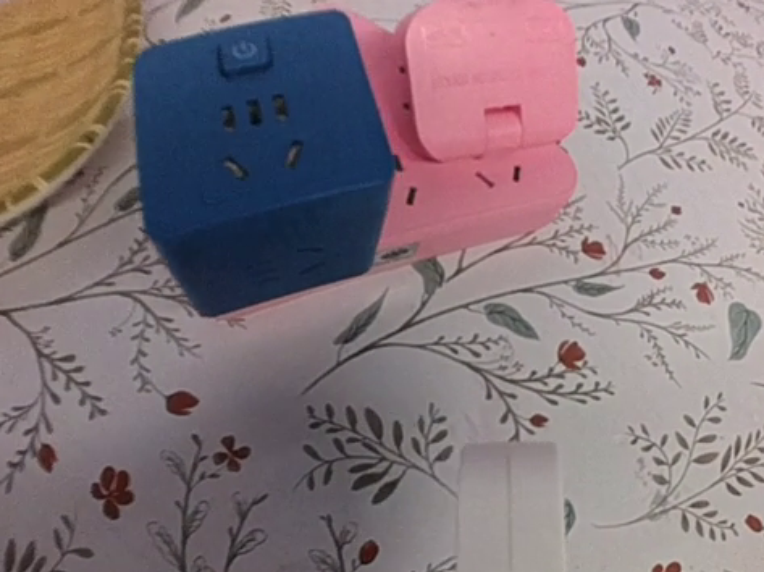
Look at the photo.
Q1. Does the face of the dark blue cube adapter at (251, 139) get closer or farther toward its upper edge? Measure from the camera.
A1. Farther

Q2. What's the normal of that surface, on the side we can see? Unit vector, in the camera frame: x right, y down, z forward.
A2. x=0.10, y=-0.32, z=-0.94

